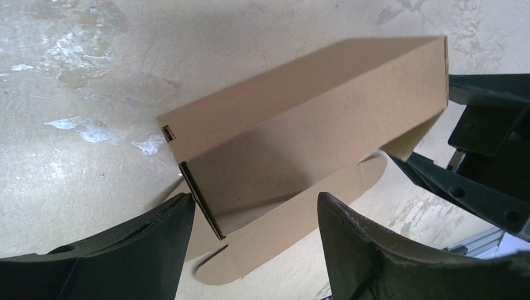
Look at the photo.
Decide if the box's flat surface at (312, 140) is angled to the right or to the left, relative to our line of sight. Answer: To the right.
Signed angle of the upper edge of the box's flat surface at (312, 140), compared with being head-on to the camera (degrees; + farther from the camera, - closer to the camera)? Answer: -15
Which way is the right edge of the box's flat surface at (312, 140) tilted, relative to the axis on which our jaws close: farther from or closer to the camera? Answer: Farther from the camera.
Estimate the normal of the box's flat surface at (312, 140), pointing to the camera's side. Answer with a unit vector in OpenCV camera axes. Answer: [0.41, 0.24, -0.88]
